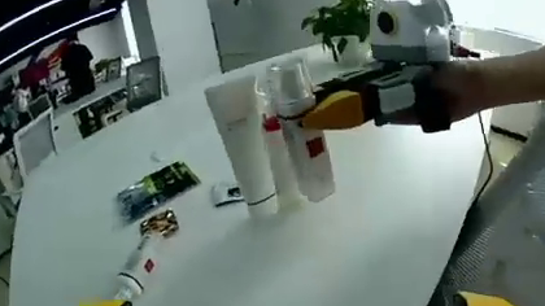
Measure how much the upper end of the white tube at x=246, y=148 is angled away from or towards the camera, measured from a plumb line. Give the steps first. Ends: upper x=226, y=81; lower x=267, y=214
Axis, lower to upper (right, down, forward): (-0.23, -0.86, -0.45)
Up: (-0.18, -0.86, -0.48)
Result: 2 degrees away from the camera
